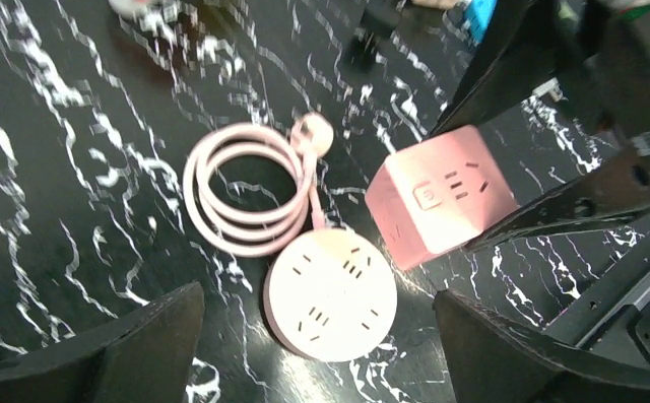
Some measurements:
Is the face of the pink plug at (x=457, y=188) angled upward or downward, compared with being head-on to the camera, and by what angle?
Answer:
Up by 22°
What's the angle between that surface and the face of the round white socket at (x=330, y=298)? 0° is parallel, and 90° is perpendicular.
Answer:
12°
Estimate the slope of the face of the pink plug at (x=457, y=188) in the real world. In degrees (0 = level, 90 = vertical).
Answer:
12°
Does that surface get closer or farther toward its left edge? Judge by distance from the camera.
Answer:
Closer
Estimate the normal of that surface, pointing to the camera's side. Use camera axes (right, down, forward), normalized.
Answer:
x=0.08, y=-0.32, z=-0.94
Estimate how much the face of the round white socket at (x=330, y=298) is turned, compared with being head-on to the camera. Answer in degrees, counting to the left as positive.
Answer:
-17
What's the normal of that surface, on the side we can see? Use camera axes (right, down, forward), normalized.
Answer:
x=0.28, y=-0.35, z=-0.89
